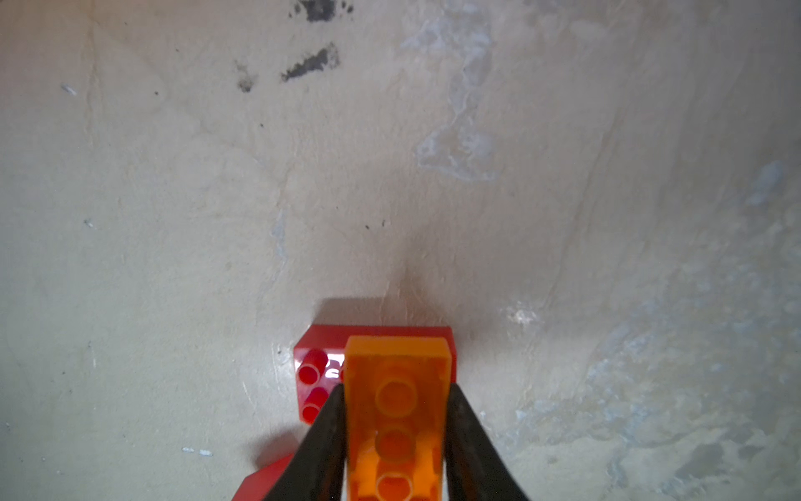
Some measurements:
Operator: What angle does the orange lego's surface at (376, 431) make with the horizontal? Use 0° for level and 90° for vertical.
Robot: 10 deg
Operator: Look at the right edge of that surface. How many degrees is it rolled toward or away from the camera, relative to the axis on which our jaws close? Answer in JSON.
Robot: {"direction": "toward", "degrees": 2}
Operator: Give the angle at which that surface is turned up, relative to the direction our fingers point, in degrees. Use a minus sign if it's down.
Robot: 25
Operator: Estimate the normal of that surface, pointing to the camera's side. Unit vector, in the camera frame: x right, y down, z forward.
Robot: (-0.01, 0.04, -1.00)
